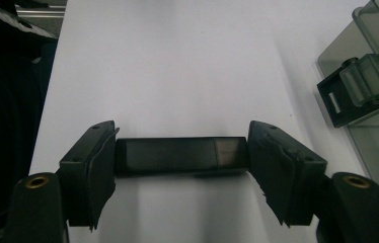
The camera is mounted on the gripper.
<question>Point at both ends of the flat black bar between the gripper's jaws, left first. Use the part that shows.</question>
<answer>column 114, row 158 and column 247, row 153</answer>
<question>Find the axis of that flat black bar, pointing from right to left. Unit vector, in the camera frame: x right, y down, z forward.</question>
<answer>[-0.99, 0.03, -0.17]</answer>
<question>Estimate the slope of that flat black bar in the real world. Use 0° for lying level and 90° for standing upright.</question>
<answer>1°.</answer>
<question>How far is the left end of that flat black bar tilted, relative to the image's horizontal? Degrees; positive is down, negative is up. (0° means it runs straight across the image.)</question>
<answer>2</answer>
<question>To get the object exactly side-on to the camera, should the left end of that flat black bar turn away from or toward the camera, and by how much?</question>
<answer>Turn it away from the camera by 7°.</answer>
